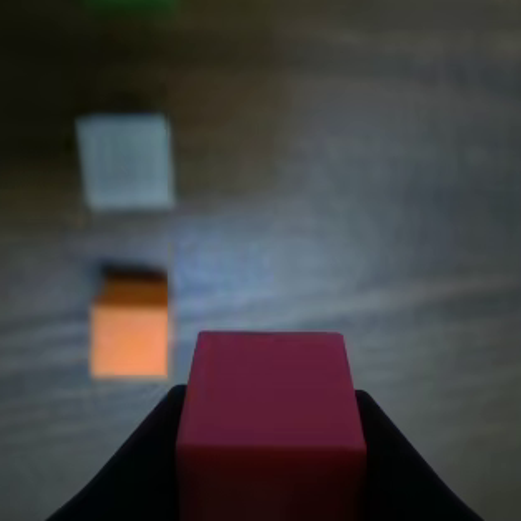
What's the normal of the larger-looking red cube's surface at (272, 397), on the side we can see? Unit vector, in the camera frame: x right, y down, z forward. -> [0.02, -0.85, -0.53]
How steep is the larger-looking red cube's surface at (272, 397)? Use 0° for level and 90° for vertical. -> 77°.
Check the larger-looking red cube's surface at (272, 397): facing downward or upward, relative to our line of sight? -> Upward.
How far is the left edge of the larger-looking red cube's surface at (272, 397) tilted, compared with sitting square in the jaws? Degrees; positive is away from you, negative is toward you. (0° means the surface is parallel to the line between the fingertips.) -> -3
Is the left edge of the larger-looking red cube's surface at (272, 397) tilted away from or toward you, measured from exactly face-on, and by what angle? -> Toward me by 3°.
